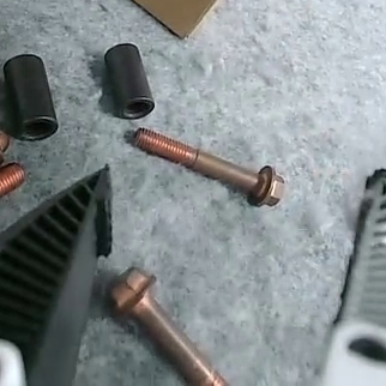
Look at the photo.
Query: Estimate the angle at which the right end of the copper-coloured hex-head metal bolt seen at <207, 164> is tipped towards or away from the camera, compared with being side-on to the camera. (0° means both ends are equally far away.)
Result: 18 deg away from the camera
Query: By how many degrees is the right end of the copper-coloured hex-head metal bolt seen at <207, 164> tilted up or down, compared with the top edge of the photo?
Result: 22 deg down
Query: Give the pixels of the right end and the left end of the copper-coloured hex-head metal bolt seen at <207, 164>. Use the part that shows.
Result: <282, 195> and <134, 134>
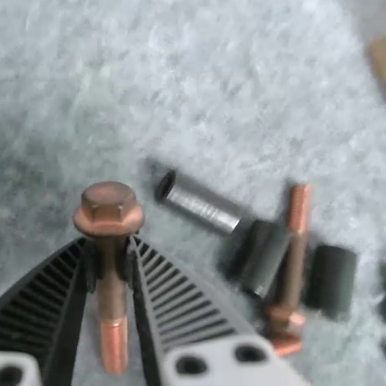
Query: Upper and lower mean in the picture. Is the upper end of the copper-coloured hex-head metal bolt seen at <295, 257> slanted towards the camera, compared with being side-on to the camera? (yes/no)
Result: No
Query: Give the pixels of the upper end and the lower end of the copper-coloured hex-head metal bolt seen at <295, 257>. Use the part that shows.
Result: <305, 183> and <284, 333>
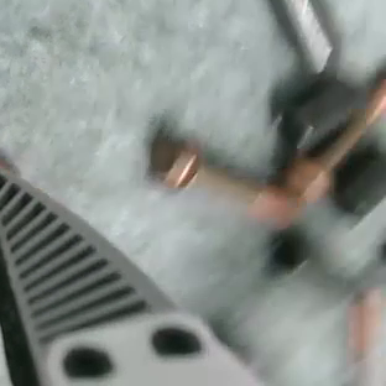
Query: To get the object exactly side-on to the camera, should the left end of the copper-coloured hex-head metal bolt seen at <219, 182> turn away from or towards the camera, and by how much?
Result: Turn it 53 deg away from the camera
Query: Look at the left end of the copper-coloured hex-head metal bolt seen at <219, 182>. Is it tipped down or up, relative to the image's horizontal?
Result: Up
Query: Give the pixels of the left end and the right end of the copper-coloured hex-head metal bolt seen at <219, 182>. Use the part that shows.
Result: <148, 151> and <298, 215>
